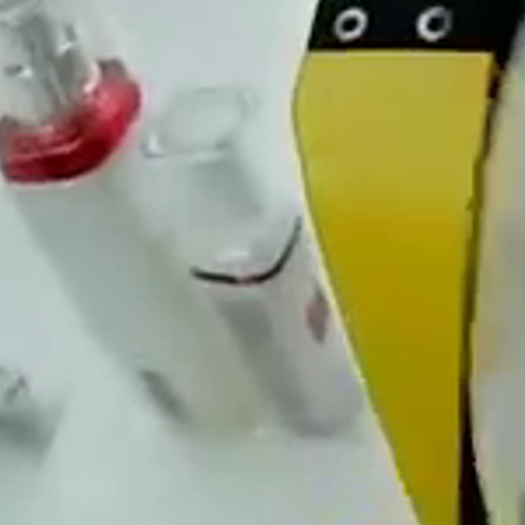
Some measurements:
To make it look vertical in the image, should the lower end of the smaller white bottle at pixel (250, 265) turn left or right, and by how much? turn it 27 degrees left
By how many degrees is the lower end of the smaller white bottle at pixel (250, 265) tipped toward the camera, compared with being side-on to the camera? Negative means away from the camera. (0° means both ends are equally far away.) -39
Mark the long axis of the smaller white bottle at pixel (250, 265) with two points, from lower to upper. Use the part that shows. (342, 428) and (170, 97)
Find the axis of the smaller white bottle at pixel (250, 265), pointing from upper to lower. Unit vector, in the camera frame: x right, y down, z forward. x=0.37, y=0.71, z=0.59
